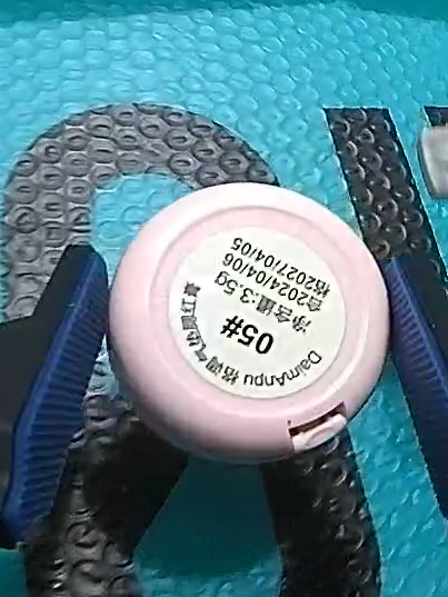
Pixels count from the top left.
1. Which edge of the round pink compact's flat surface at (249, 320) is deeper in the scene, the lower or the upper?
Upper
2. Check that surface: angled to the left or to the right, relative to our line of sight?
Right
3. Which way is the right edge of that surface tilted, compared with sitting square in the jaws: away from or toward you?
Away
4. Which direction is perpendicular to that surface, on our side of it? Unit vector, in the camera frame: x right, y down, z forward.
[0.15, -0.30, -0.94]
